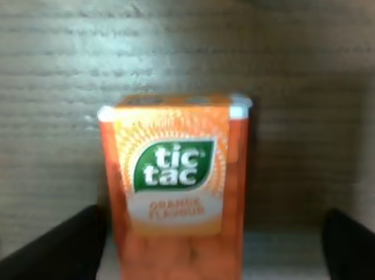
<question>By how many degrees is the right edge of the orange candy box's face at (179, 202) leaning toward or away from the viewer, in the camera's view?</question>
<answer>2° toward.</answer>
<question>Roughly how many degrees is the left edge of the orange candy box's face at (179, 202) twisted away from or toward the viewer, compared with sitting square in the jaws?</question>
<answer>7° toward.</answer>
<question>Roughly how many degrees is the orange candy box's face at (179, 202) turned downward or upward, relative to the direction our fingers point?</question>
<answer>10° up.</answer>
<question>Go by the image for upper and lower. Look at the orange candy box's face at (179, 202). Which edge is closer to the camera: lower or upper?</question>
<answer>Upper.</answer>
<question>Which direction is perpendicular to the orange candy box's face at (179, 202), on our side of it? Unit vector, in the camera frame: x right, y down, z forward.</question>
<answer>[-0.01, 0.35, -0.94]</answer>
